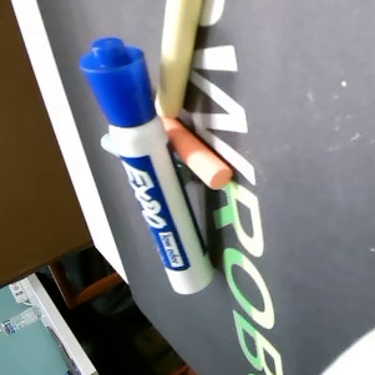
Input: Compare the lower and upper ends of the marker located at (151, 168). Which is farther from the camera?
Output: Lower
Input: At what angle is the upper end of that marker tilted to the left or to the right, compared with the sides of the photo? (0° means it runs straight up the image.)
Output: Left by 19 degrees
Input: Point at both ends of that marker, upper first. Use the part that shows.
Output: (106, 37) and (194, 292)
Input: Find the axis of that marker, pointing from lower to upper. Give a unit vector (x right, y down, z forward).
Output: (-0.22, -0.76, -0.62)
